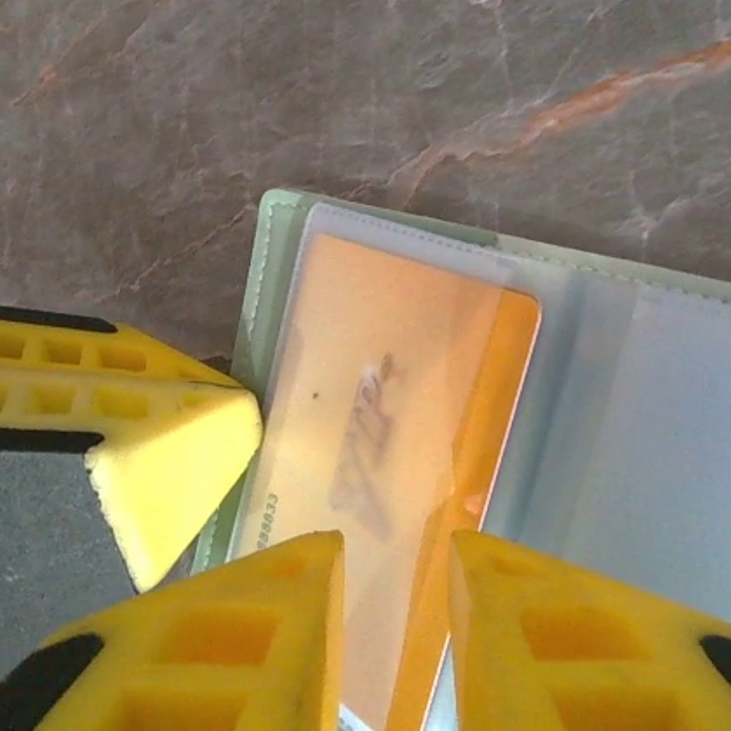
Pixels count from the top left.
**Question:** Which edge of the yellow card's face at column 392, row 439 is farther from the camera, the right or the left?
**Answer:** the left edge

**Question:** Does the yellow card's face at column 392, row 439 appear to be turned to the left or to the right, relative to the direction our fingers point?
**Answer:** to the left

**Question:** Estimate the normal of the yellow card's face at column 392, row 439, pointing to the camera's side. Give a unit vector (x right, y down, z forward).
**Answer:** [-0.60, -0.02, -0.80]

